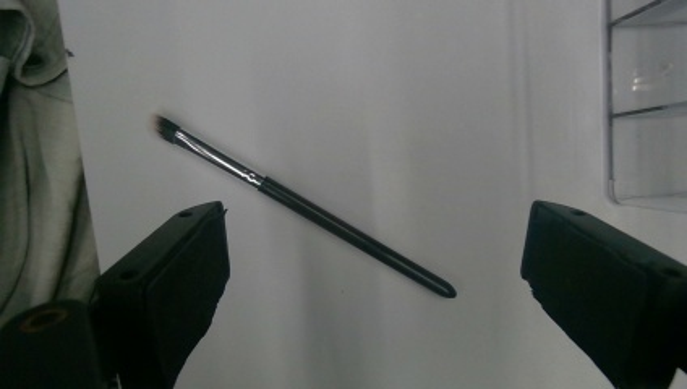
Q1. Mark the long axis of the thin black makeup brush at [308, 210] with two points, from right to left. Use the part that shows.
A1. [455, 294] and [153, 121]

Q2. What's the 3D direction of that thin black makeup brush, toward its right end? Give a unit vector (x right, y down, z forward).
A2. (0.86, 0.50, 0.12)

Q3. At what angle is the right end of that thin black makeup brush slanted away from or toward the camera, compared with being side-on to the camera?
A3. 4 deg away

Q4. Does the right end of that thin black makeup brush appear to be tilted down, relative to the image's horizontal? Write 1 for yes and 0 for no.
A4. 1

